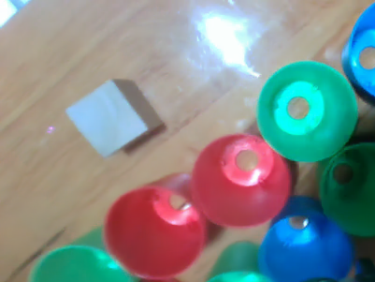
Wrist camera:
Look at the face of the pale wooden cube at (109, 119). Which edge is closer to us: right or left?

Right

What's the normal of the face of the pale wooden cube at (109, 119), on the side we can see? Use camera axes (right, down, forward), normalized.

(-0.17, 0.15, -0.97)

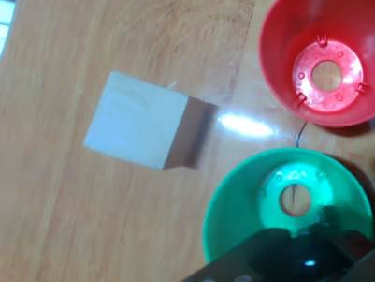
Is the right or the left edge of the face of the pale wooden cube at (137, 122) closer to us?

Right

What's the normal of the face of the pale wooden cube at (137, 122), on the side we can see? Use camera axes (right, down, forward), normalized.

(-0.25, 0.00, -0.97)

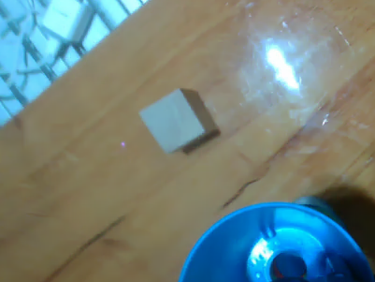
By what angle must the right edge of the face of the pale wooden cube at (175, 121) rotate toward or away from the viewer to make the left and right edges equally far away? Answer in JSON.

{"turn": "away", "degrees": 19}

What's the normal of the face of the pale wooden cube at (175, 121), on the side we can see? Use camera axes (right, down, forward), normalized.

(-0.30, 0.07, -0.95)

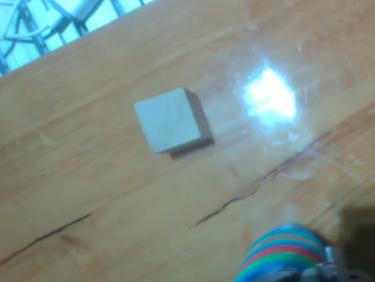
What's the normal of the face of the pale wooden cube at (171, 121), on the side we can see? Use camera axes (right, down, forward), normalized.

(-0.25, 0.01, -0.97)

